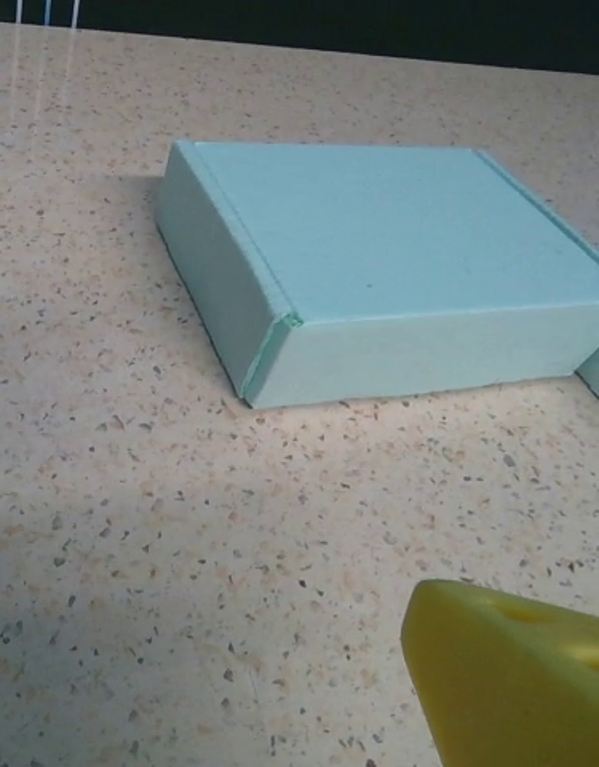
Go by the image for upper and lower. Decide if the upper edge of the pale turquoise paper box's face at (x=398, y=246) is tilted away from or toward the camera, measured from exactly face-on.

Away from the camera.

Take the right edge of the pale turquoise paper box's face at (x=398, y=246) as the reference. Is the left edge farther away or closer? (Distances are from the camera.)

Closer.

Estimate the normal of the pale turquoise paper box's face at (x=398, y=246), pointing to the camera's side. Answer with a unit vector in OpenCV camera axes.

[0.39, -0.63, -0.67]

